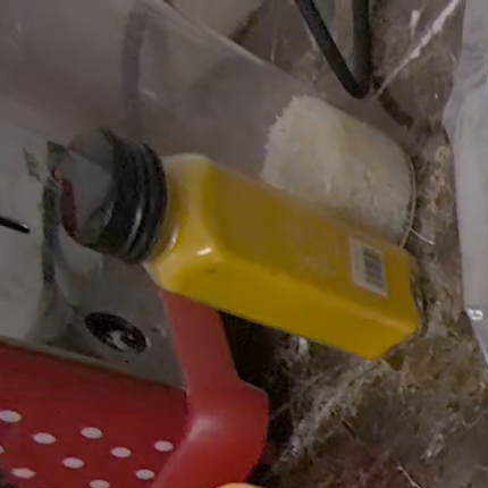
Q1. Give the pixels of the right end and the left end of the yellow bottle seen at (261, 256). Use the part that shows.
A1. (420, 320) and (57, 174)

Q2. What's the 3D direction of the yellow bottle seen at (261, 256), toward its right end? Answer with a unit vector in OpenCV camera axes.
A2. [0.89, 0.27, 0.37]

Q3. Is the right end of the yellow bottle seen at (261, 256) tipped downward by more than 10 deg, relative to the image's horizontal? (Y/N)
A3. Y

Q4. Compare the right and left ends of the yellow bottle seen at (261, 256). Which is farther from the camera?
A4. The right end.

